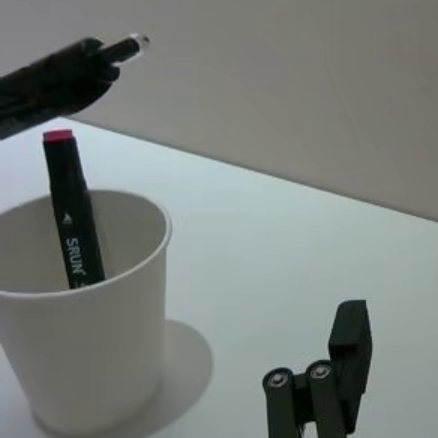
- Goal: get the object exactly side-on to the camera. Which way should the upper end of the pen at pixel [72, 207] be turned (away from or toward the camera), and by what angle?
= turn it away from the camera by 2 degrees
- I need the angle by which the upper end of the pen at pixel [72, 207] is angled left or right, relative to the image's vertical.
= left by 11 degrees
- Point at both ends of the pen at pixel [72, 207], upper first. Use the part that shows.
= [57, 130] and [87, 285]
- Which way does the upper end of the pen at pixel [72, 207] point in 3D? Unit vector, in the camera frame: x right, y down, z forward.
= [-0.19, -0.98, -0.09]
